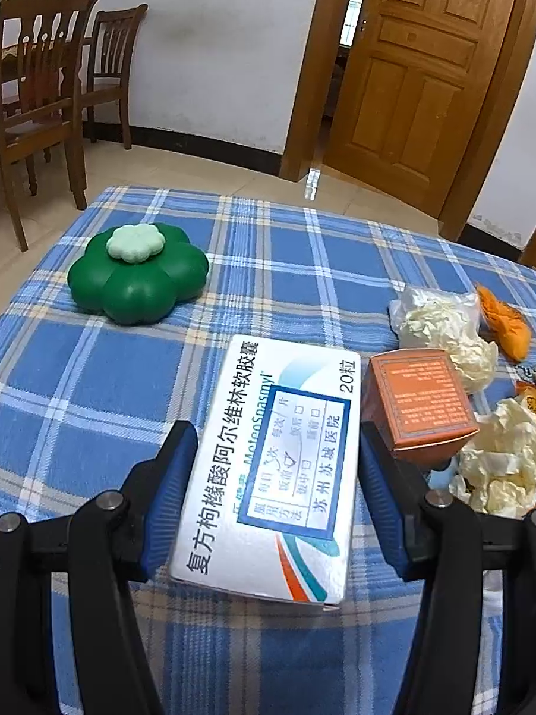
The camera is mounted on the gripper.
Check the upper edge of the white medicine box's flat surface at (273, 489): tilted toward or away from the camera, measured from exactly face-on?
Away.
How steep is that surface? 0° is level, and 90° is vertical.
7°.
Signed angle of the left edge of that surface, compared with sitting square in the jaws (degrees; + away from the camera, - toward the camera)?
-2
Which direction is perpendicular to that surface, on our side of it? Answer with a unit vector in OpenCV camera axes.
(0.03, -0.61, -0.79)
